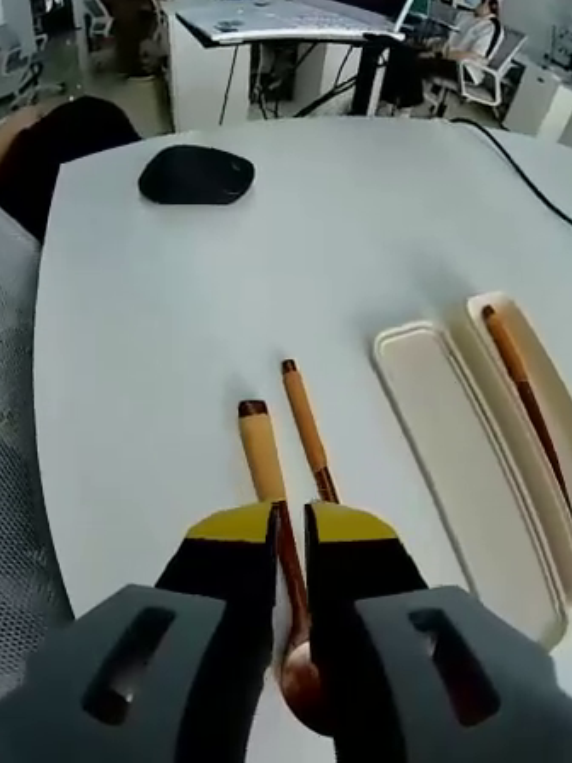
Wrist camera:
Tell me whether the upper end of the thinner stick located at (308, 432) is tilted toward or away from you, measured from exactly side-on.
Away.
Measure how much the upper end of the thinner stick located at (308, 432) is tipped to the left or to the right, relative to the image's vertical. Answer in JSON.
{"direction": "left", "degrees": 17}
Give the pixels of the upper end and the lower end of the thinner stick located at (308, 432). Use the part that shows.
(285, 359) and (331, 505)
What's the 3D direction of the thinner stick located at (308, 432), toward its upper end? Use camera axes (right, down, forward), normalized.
[-0.27, -0.89, 0.37]
